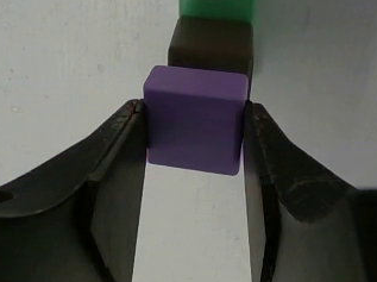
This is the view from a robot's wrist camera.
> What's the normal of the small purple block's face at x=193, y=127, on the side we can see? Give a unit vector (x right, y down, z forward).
(-0.19, 0.63, -0.75)
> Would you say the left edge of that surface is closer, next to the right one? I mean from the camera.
nope
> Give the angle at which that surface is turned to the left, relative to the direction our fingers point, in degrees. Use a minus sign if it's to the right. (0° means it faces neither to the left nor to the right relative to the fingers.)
8
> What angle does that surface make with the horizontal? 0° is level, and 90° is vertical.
6°
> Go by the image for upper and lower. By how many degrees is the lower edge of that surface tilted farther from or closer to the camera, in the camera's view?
farther by 38°
